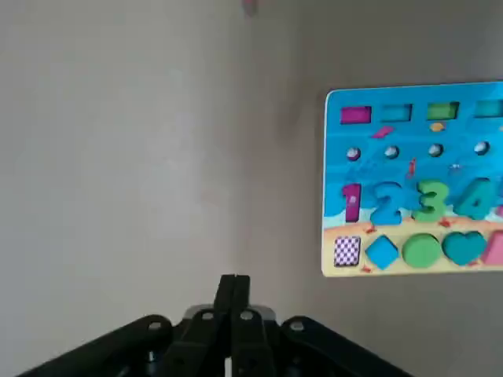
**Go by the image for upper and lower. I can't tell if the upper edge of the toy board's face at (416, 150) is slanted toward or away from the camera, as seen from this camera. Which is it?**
toward

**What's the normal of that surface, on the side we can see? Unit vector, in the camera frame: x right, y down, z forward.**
x=-0.03, y=0.31, z=-0.95

